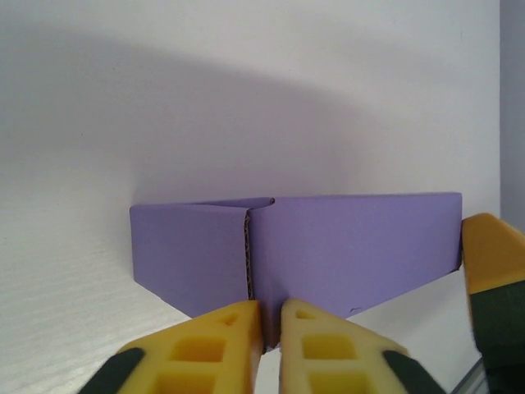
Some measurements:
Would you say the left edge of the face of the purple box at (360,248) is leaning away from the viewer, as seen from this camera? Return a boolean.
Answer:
false
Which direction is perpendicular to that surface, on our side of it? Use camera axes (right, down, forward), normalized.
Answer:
(0.66, -0.03, -0.75)
